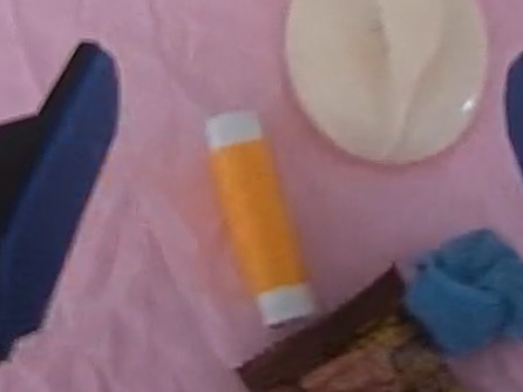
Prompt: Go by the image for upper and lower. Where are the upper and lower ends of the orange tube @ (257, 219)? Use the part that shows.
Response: (226, 112) and (290, 324)

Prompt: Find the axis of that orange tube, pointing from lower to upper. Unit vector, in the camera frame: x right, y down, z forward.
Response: x=-0.27, y=-0.94, z=0.19

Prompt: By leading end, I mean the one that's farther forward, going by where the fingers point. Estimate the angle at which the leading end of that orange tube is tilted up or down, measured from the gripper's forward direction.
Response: 39° up

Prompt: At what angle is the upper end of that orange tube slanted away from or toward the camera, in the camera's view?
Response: 10° away

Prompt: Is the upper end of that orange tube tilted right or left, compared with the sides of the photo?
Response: Left

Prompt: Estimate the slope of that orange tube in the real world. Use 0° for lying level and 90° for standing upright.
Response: 0°

